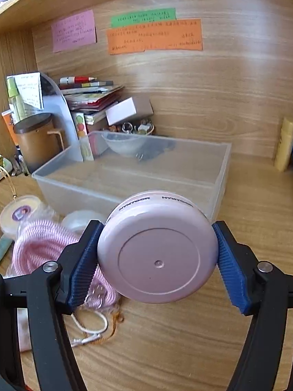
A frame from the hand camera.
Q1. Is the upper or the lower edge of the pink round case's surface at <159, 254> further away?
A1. lower

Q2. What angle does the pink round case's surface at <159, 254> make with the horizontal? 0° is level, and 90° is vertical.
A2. 64°

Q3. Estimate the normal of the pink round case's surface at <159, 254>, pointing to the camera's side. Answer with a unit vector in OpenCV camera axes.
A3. x=0.02, y=0.23, z=-0.97

